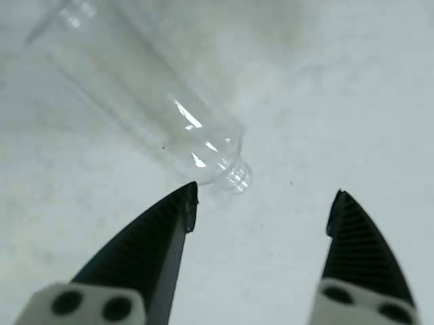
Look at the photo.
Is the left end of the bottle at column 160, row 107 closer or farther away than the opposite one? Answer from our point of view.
closer
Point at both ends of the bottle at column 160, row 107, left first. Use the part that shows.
column 56, row 4 and column 244, row 189
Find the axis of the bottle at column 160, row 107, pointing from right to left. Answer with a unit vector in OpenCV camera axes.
[-0.64, -0.62, -0.45]
